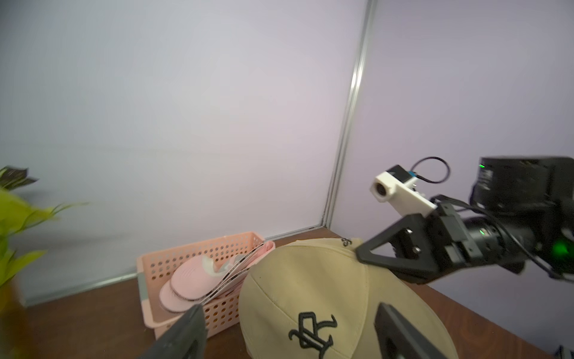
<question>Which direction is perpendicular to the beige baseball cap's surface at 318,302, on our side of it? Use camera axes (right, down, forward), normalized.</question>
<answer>[-0.20, -0.66, -0.72]</answer>
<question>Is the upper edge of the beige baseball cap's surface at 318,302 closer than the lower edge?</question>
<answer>no</answer>
